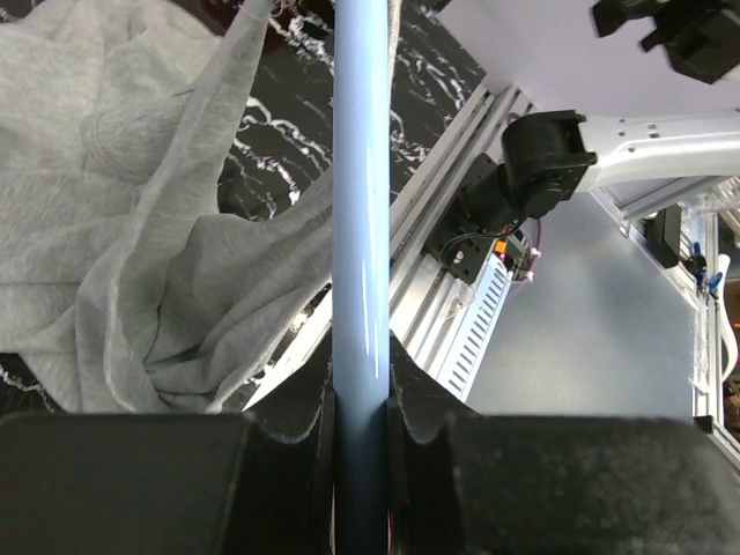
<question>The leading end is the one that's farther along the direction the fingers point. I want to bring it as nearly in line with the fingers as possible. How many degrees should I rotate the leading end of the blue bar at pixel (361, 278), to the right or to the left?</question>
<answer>Turn it 1° right</answer>
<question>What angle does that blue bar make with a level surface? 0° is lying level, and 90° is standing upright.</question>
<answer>15°</answer>
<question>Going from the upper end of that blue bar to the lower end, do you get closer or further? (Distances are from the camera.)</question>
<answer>Closer</answer>
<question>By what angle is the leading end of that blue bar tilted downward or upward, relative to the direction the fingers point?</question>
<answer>35° up</answer>
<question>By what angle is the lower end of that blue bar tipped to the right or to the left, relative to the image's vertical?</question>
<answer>0°</answer>
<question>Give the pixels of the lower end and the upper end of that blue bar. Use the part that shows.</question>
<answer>(361, 554) and (361, 0)</answer>
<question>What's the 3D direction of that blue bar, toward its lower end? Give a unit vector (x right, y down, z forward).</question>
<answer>x=0.00, y=0.99, z=-0.11</answer>
